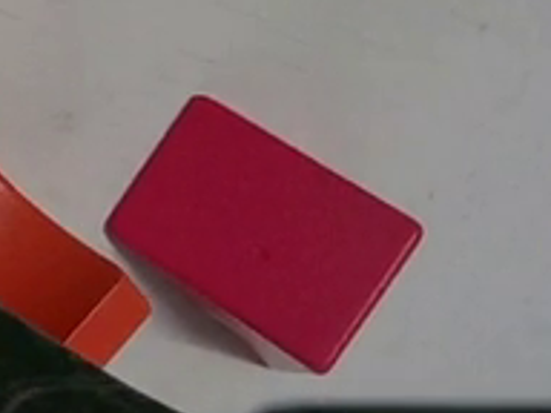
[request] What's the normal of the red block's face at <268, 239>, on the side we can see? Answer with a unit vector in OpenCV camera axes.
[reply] x=0.15, y=-0.12, z=-0.98
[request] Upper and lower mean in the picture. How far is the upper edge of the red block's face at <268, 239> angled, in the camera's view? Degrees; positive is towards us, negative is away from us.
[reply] -6
